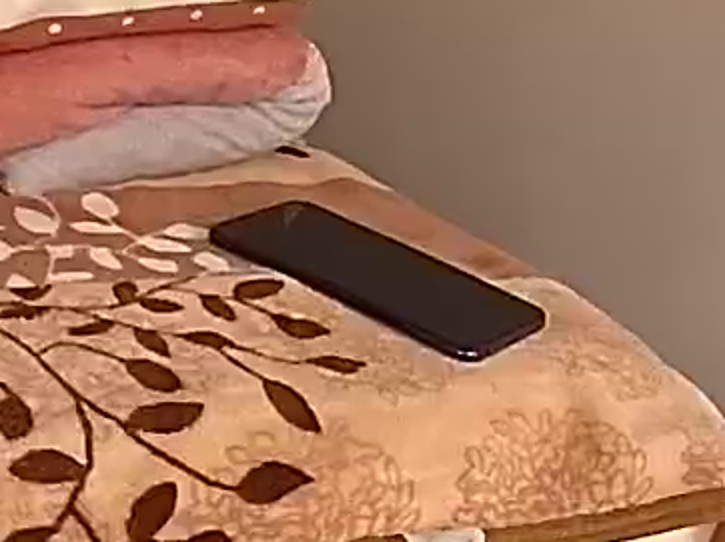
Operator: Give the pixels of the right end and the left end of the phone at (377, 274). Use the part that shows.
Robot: (532, 346) and (219, 208)
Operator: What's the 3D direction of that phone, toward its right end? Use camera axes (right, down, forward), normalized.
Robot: [0.83, 0.37, -0.41]
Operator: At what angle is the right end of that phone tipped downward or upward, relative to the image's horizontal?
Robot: 24 degrees down.
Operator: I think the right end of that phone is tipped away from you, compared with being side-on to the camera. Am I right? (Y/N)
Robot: N
